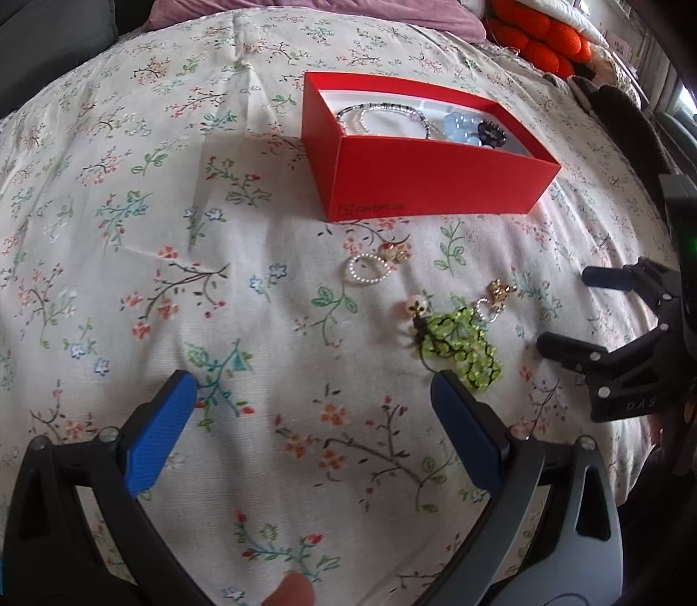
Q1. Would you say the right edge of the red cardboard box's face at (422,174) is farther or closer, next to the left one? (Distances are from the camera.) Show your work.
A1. Normal (right, down, forward): x=0.25, y=0.88, z=-0.40
Result: farther

